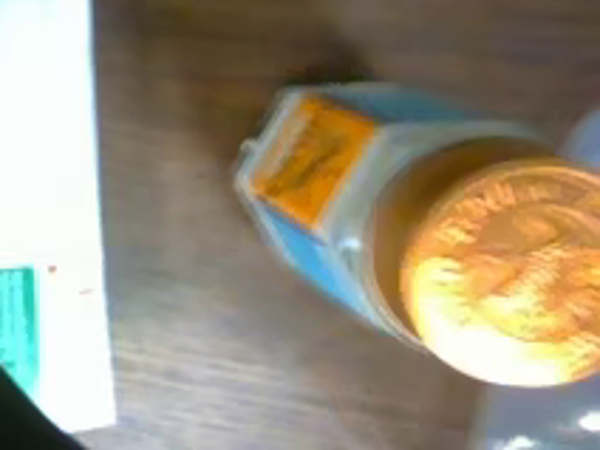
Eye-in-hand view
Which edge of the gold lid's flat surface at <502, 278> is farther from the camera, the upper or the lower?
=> Lower.
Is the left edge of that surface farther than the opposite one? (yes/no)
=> No.
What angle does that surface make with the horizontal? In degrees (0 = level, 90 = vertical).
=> 2 deg.
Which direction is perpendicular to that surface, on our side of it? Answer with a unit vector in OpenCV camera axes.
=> x=0.46, y=0.34, z=-0.82
